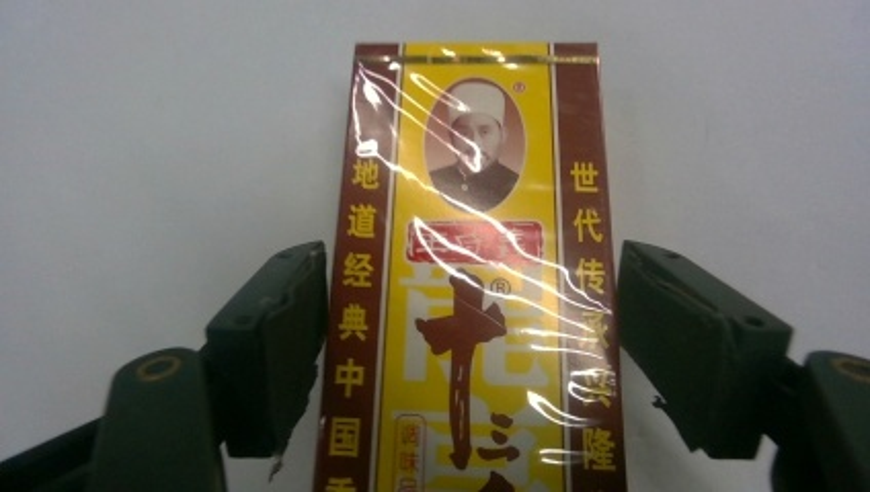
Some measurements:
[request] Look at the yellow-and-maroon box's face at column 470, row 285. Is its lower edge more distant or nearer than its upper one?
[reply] Nearer.
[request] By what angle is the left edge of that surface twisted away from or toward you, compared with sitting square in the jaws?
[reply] Away by 3°.
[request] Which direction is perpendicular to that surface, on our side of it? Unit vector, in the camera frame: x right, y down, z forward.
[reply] [-0.05, -0.24, -0.97]
